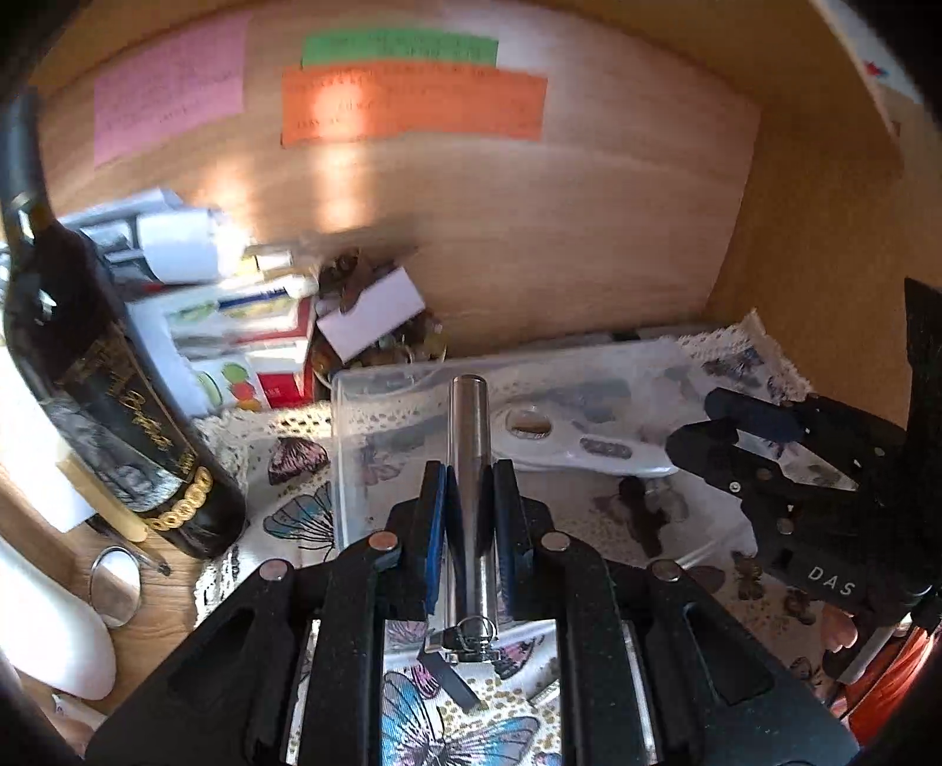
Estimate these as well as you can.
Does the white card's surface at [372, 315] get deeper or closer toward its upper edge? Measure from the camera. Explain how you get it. Normal (right, down, forward): [0.35, 0.43, -0.83]
Result: closer
